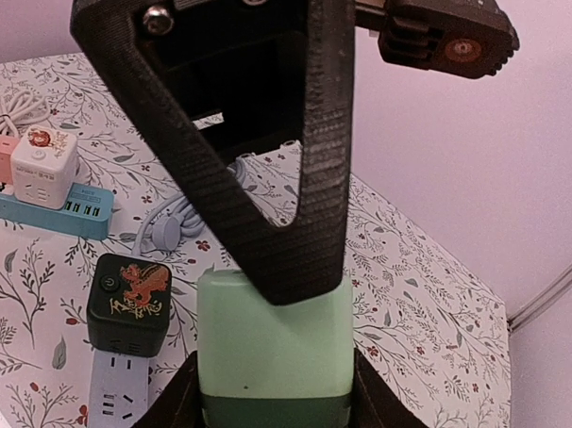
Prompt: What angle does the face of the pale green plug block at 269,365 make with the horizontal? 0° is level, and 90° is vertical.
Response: 51 degrees

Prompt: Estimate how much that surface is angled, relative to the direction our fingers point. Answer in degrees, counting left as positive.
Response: 2

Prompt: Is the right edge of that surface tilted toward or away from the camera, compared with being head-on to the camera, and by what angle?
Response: toward the camera by 3 degrees

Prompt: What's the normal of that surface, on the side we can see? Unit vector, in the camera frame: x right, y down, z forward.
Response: (0.00, -0.08, -1.00)

